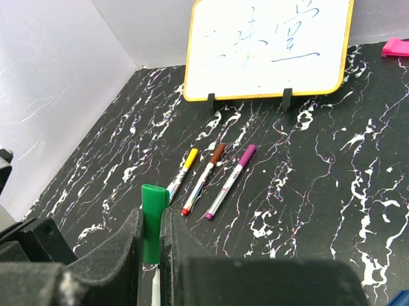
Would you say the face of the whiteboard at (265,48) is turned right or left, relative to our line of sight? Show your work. Normal (right, down, forward): [-0.54, -0.12, -0.83]
Result: Left.
